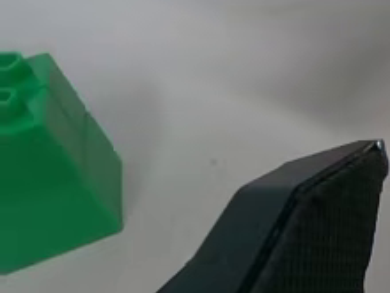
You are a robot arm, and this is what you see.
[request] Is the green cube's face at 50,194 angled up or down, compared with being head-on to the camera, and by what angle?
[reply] 43 degrees down
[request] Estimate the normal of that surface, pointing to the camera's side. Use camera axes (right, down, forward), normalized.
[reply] [0.09, 0.64, -0.77]
